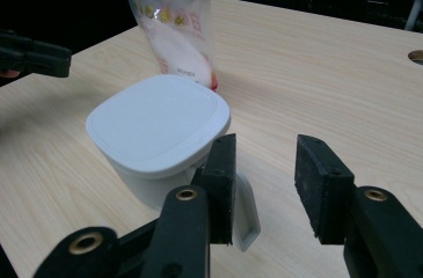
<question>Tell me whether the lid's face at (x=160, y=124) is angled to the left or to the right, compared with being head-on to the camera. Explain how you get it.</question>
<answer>Normal (right, down, forward): (-0.16, -0.68, -0.71)
Result: to the left</answer>
